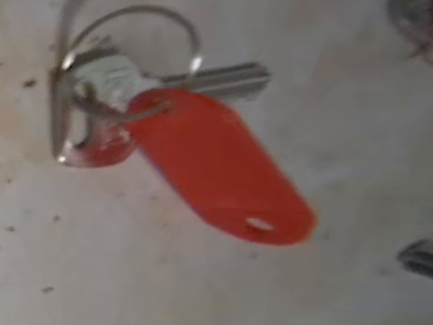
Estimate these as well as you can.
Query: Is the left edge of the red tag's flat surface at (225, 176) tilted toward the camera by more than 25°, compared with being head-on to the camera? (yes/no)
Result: yes
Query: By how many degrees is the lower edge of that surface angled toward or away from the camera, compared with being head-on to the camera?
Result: 4° away
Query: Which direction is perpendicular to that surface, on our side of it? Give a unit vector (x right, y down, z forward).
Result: (0.72, 0.03, -0.69)
